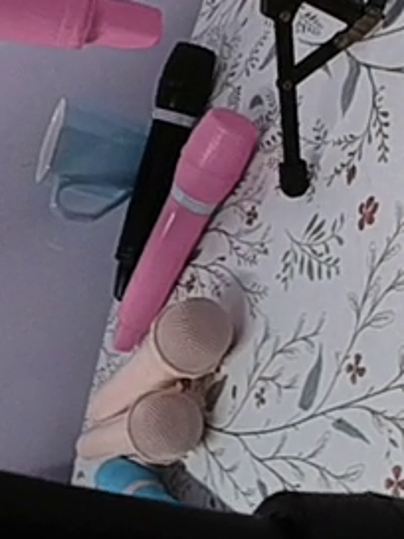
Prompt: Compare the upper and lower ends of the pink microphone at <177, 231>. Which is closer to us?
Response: Upper

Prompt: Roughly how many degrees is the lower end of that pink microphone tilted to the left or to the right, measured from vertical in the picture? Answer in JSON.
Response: {"direction": "left", "degrees": 26}

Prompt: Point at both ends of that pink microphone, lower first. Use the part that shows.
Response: <120, 350> and <238, 114>

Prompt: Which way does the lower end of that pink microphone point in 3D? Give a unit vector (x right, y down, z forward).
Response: [-0.38, 0.69, 0.61]

